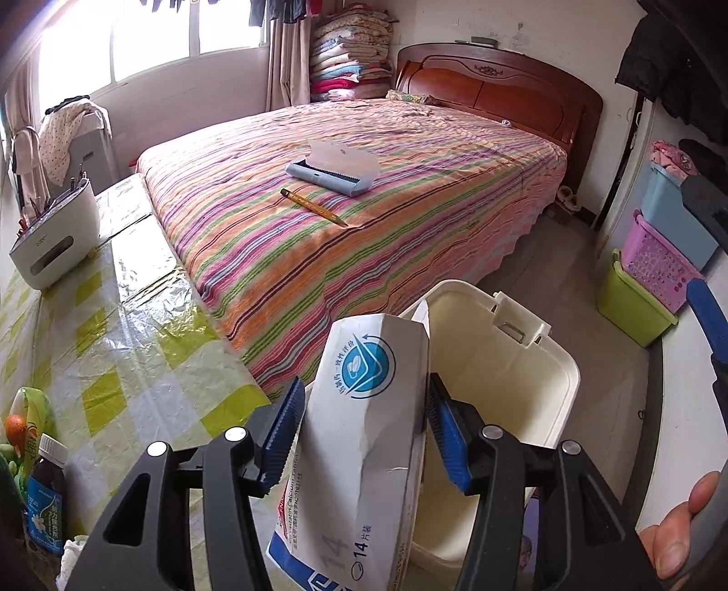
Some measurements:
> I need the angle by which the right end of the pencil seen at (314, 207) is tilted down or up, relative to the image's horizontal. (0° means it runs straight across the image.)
down by 28°
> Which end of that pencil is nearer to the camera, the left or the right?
right
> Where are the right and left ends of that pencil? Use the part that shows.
(347, 225) and (280, 189)
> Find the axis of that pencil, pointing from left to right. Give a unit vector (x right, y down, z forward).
[0.74, 0.54, -0.40]
